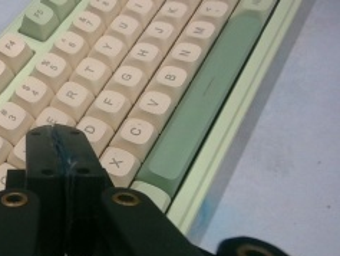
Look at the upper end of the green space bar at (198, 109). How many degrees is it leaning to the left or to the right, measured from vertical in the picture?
Right by 29 degrees
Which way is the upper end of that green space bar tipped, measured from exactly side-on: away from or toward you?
Away
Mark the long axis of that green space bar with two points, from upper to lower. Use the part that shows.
(253, 11) and (154, 189)
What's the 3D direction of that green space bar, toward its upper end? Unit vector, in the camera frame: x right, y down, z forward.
(0.37, -0.71, 0.60)
